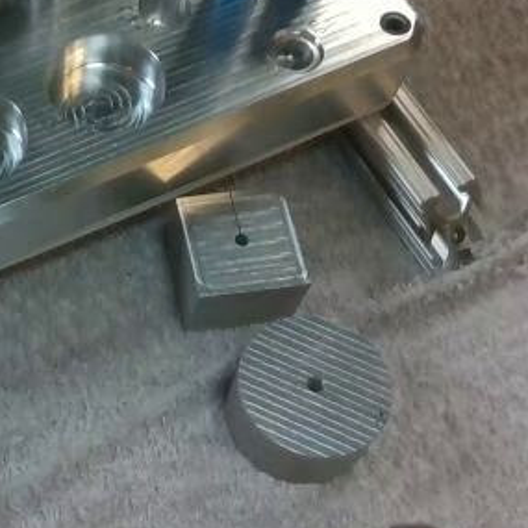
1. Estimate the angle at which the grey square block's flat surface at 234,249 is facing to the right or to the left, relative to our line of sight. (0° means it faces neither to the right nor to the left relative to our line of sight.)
Right by 9°
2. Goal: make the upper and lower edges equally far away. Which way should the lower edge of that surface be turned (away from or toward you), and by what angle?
Turn it away from me by 28°
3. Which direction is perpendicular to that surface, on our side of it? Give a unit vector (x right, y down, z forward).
x=0.17, y=-0.46, z=-0.87
